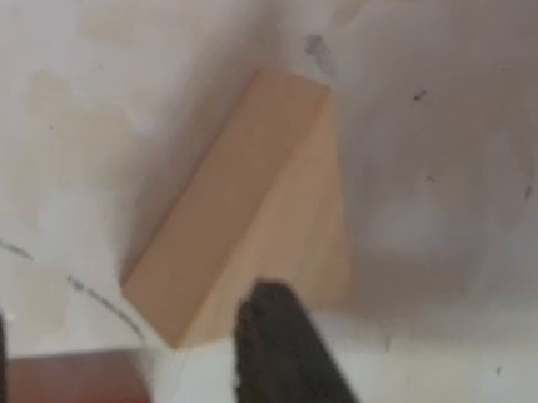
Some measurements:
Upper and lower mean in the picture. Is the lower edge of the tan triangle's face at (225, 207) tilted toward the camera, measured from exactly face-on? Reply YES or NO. YES
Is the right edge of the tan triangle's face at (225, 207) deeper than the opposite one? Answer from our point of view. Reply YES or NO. NO
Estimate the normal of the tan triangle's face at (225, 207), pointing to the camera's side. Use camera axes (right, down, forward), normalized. x=-0.47, y=-0.47, z=-0.75
